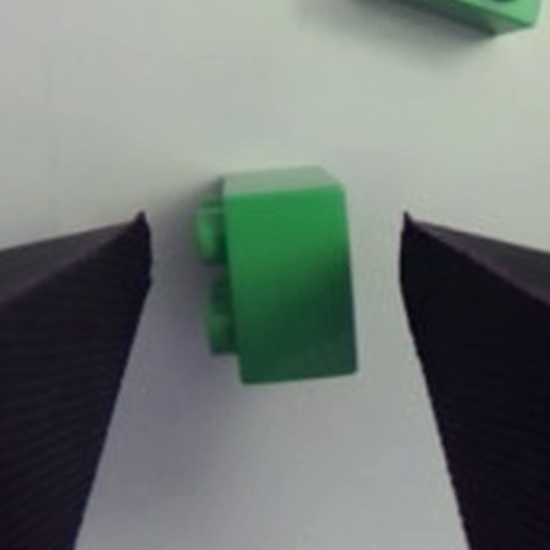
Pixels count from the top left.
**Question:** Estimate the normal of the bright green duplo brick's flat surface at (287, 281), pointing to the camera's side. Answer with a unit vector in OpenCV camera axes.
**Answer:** (0.10, 0.27, -0.96)

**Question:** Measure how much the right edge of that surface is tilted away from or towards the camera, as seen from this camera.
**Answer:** 7° away

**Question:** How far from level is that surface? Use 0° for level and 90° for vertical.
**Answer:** 3°

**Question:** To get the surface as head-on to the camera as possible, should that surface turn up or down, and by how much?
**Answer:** Turn it 16° up

